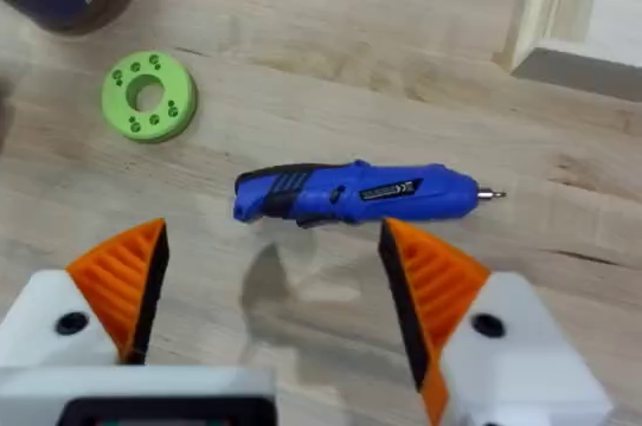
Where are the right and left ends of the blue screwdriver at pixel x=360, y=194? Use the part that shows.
x=505, y=193 and x=233, y=195

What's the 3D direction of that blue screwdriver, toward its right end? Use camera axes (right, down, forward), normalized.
[1.00, 0.00, -0.04]

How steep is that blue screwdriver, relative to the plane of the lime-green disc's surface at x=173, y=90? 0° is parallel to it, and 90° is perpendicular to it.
3 degrees

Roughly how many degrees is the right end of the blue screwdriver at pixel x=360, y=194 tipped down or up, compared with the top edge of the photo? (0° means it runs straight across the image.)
0 degrees

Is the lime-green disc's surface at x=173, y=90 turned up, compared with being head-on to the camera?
yep

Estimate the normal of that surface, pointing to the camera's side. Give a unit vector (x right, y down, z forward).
[0.01, -0.13, -0.99]

